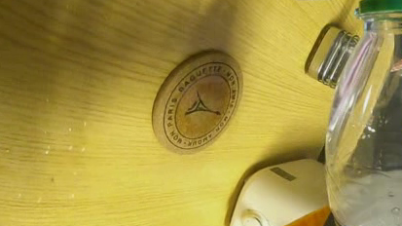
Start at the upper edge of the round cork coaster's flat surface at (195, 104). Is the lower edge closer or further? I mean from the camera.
further
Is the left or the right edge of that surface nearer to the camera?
the left edge
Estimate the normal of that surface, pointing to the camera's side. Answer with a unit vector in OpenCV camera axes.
(0.66, 0.40, -0.64)
